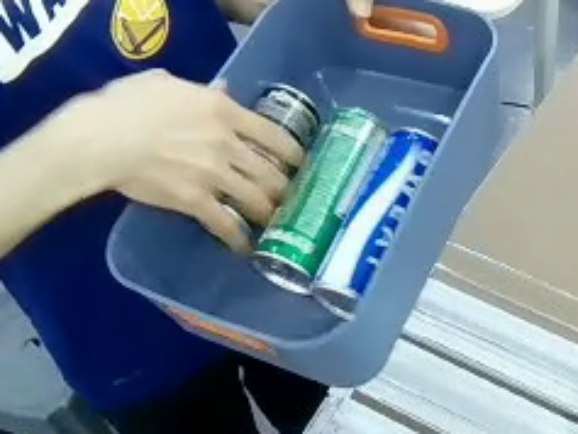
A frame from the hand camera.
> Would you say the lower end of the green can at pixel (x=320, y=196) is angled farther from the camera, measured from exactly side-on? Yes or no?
No.
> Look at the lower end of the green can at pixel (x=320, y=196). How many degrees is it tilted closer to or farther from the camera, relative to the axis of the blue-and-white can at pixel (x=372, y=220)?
1° farther from the camera.
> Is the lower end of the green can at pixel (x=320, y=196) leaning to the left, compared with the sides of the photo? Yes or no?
Yes.
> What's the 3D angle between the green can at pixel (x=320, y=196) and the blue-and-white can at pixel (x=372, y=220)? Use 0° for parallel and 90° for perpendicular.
1°.
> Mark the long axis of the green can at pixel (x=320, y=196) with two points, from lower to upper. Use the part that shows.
(x=274, y=283) and (x=367, y=111)
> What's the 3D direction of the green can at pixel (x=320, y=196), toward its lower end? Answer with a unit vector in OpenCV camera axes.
[-0.43, 0.80, -0.42]
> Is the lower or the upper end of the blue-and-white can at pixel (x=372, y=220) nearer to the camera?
The lower end.
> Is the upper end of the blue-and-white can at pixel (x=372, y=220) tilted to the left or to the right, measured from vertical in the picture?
To the right.
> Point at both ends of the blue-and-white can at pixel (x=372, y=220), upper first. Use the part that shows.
(x=419, y=130) and (x=326, y=309)
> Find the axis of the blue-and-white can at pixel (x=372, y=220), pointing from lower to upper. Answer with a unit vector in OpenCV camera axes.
[0.44, -0.79, 0.43]
